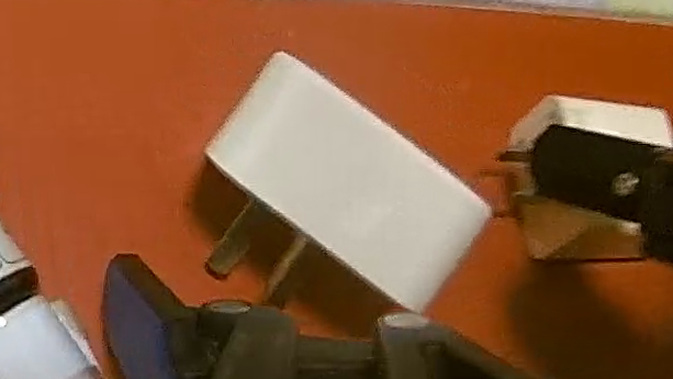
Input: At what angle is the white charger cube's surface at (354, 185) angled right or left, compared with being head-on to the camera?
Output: right by 8°
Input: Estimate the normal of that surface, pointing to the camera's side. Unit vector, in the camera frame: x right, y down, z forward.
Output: [0.11, 0.07, -0.99]
